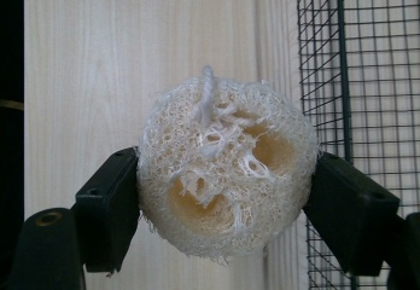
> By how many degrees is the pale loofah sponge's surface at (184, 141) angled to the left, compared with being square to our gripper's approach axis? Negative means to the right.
-1
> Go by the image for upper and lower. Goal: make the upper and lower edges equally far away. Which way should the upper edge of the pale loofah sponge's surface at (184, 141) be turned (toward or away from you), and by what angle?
turn it 13° away from me
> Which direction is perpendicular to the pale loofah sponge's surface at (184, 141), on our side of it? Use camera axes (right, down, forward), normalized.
[0.08, 0.24, -0.97]
